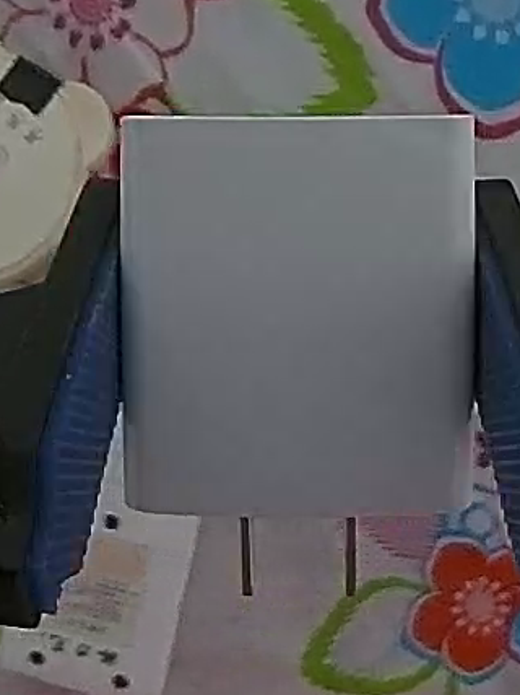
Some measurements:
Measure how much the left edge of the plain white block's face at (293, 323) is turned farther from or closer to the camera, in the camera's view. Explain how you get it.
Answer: Normal (right, down, forward): [-0.06, 0.20, -0.98]
Result: 1 degree farther from the camera.
